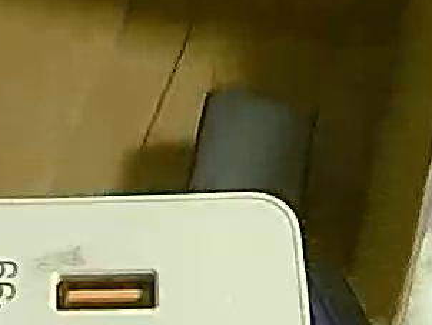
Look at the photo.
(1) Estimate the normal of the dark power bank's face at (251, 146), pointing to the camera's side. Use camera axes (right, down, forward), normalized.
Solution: x=0.15, y=-0.51, z=-0.85
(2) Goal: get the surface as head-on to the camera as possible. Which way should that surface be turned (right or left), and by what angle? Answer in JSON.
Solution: {"turn": "left", "degrees": 12}
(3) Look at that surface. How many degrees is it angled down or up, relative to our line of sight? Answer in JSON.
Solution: {"direction": "up", "degrees": 32}
